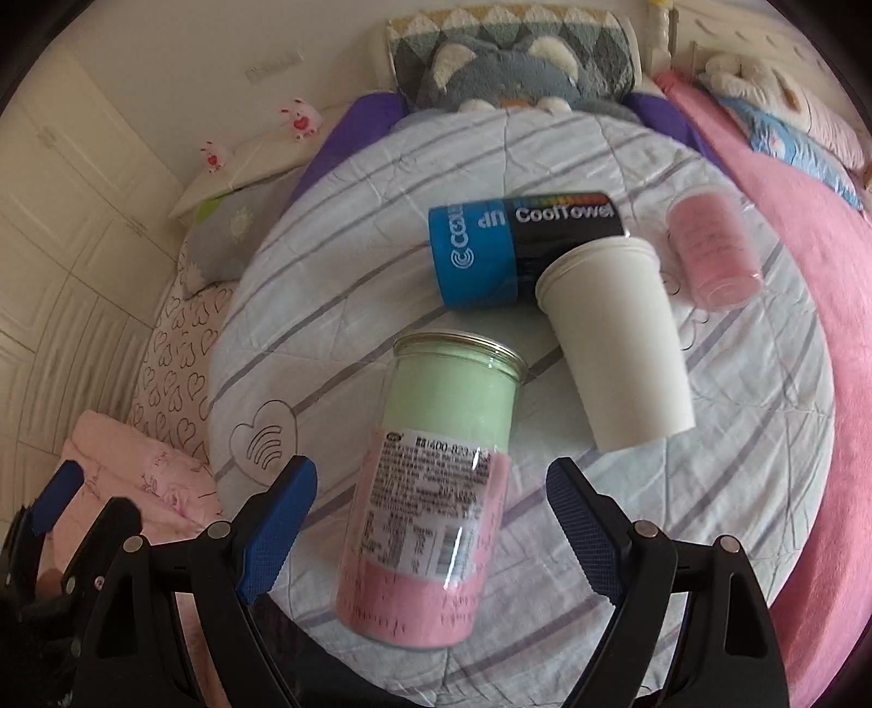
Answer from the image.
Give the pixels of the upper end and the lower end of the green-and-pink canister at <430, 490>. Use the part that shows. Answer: <461, 331> and <396, 646>
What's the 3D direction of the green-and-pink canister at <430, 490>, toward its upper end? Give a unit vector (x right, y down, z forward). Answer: x=0.19, y=-0.90, z=0.40
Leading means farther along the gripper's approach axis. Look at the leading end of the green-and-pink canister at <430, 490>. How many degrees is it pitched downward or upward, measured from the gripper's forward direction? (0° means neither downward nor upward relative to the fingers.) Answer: Up by 55°
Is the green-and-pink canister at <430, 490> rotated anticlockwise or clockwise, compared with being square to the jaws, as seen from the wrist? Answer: Clockwise
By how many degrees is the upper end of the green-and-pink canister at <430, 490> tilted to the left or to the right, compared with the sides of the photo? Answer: Right by 12°
